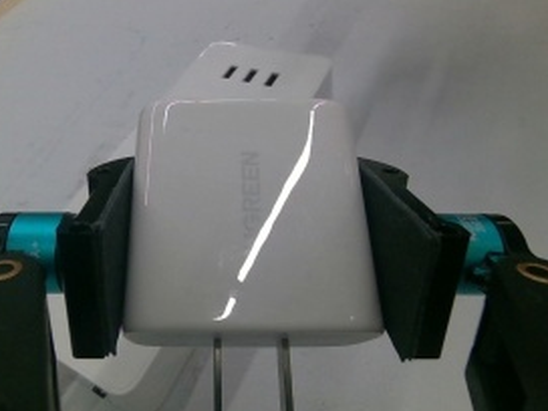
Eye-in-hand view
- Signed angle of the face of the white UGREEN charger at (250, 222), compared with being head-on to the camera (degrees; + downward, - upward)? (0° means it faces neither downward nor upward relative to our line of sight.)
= -19
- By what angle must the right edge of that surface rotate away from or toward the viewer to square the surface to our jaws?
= Turn it 3 degrees away from the viewer.
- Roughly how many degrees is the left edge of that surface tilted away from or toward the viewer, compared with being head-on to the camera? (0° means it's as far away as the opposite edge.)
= 3 degrees toward the viewer.
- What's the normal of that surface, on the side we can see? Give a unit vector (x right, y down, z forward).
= [0.10, -0.37, -0.93]
